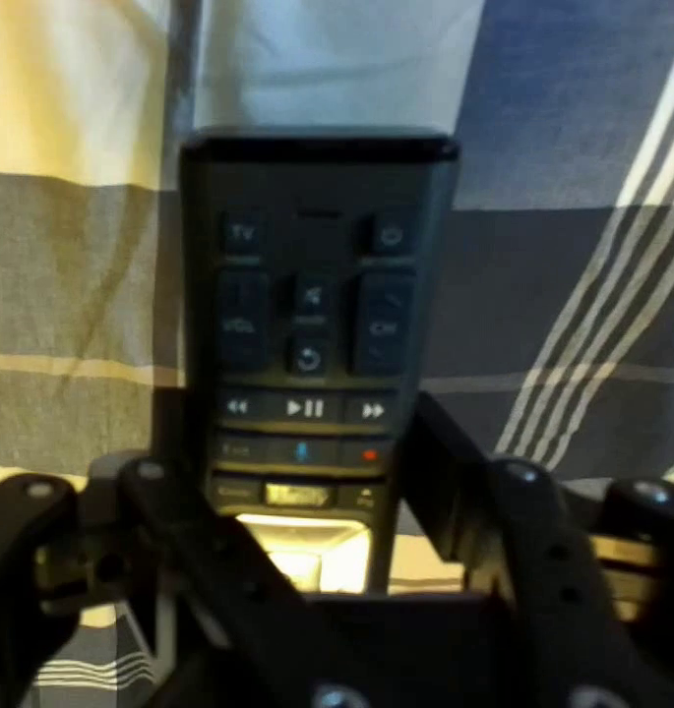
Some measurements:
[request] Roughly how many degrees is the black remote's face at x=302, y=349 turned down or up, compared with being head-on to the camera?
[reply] down by 23 deg
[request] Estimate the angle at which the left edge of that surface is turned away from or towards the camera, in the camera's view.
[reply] towards the camera by 6 deg
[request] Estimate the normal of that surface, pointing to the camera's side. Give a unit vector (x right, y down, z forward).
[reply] [0.13, 0.39, -0.91]
